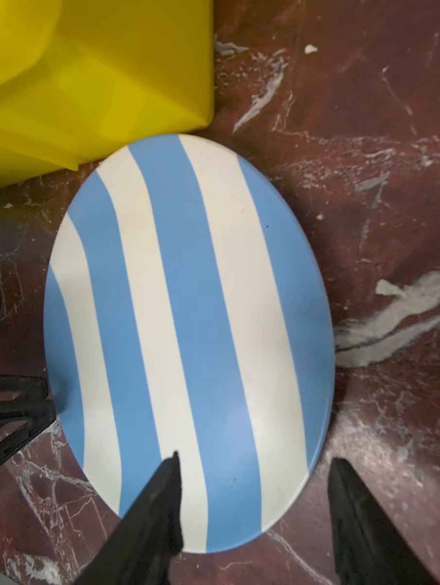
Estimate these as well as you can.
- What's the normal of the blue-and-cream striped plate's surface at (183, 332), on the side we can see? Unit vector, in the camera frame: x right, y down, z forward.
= x=-0.58, y=0.04, z=-0.81
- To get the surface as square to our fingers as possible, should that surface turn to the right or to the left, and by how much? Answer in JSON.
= {"turn": "right", "degrees": 33}
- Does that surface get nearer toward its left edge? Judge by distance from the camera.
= No.
